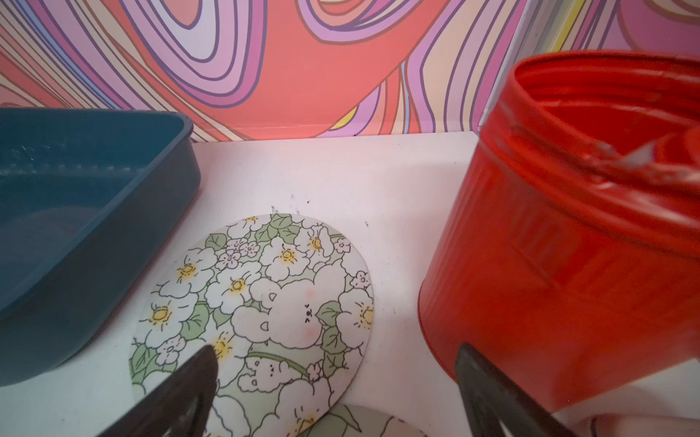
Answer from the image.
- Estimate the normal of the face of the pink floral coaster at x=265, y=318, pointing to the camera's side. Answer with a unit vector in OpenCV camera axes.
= [0.05, -0.73, -0.68]
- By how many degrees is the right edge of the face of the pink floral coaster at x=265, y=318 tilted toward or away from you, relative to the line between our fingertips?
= away by 1 degree
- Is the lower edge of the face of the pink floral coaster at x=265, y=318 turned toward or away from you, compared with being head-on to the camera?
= toward
